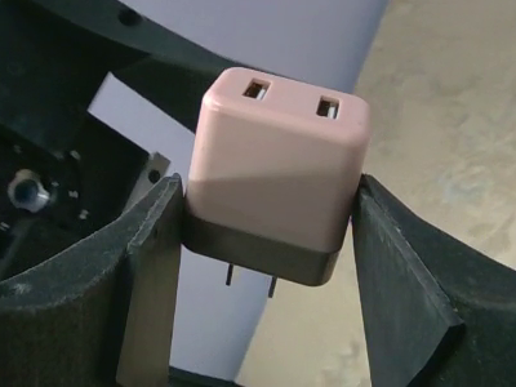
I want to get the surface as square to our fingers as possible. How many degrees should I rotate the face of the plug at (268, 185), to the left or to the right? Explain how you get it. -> Normal (right, down, forward): x=-0.13, y=0.47, z=-0.87
Fingers: x=0.02, y=-0.84, z=0.54
Result: turn it right by 7 degrees
